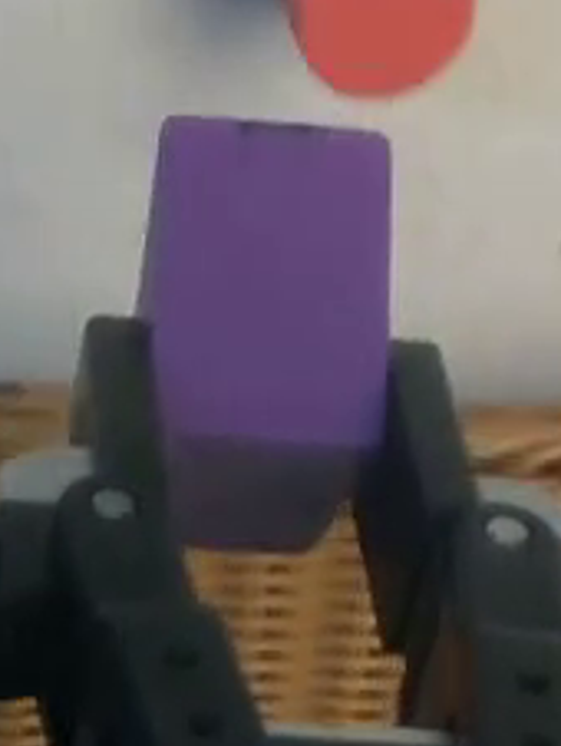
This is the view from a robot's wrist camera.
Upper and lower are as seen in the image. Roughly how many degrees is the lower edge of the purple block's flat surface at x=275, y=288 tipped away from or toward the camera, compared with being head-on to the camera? toward the camera by 34°
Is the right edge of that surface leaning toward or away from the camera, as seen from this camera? away from the camera
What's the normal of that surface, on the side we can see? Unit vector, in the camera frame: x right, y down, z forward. x=0.15, y=-0.51, z=-0.84
